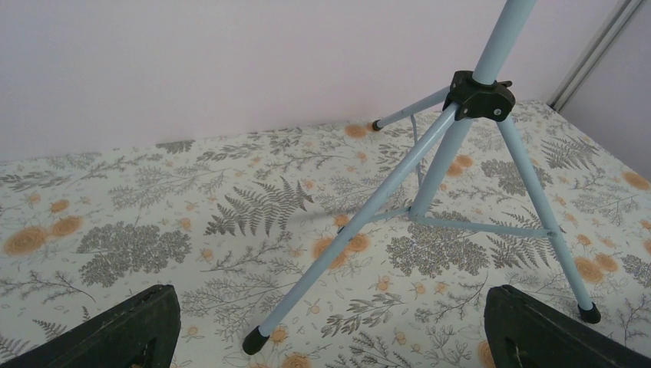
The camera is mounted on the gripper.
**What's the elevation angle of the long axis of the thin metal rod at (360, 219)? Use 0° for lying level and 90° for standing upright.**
45 degrees.

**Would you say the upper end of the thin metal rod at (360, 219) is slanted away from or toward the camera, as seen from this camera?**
Toward.

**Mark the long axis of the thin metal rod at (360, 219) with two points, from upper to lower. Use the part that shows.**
(458, 105) and (261, 333)

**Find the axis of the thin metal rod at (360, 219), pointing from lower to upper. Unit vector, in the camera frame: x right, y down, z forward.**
[0.63, -0.76, -0.15]

